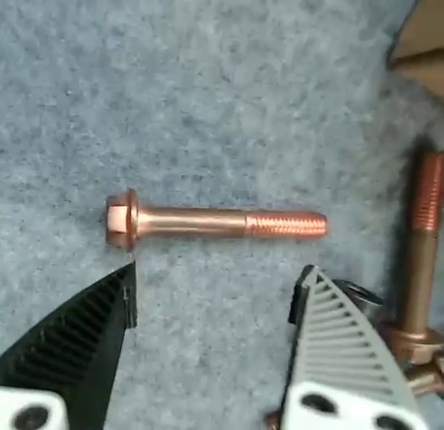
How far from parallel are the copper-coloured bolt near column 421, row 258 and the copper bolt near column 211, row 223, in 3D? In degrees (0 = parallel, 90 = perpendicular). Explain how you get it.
Ends: upper column 432, row 152; lower column 408, row 364
Axis, lower to upper (right, down, forward): x=0.03, y=-0.99, z=-0.16
Other ends: right column 326, row 225; left column 106, row 220
Other axis, left to right: x=0.97, y=0.02, z=0.25
Result: 88°.
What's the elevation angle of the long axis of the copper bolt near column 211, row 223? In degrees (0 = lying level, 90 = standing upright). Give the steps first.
Ends: left column 106, row 220; right column 326, row 225
Axis, right to left (right, down, forward): x=-0.97, y=-0.02, z=-0.25
Up: x=0.21, y=0.25, z=-0.94
Result: 2°.
